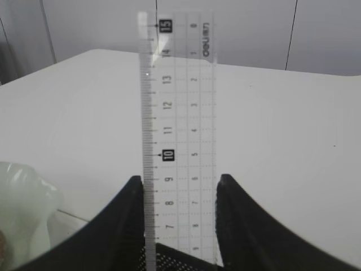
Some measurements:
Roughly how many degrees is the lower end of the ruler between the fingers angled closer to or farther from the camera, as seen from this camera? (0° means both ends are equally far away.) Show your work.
Ends: lower (179, 270); upper (180, 12)
Axis, upper to lower (right, down, forward): (0.00, 0.98, 0.18)
Result: farther from the camera by 13 degrees
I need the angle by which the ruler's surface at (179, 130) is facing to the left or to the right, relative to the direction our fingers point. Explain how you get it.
Normal (right, down, forward): (0.05, 0.18, -0.98)
Fingers: (-0.02, -0.45, 0.89)
Result: to the right by 2 degrees
